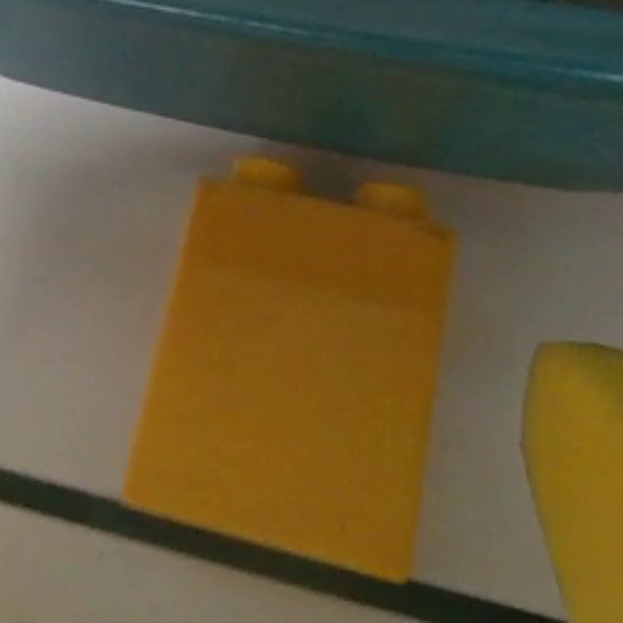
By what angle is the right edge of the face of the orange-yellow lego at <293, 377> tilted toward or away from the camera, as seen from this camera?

1° toward.

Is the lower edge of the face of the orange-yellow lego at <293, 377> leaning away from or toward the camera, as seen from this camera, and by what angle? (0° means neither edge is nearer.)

5° toward.

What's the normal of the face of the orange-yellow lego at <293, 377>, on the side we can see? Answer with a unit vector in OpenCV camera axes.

x=0.00, y=-0.14, z=-0.99

